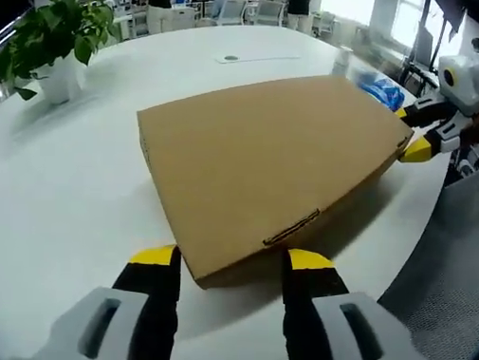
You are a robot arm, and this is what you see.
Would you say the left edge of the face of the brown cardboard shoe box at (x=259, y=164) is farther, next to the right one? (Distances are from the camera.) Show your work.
Normal (right, down, forward): (0.07, -0.58, -0.81)
Result: no
